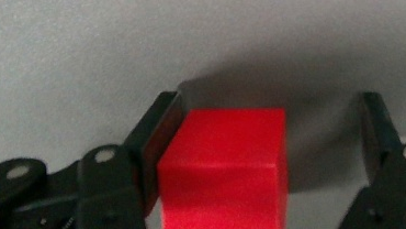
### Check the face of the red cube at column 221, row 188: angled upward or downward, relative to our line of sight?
down

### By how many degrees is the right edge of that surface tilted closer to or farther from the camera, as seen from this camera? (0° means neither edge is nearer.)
8° closer

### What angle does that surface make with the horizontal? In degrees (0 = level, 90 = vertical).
4°

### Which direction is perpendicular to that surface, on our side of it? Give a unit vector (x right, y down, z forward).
(-0.16, 0.44, -0.89)

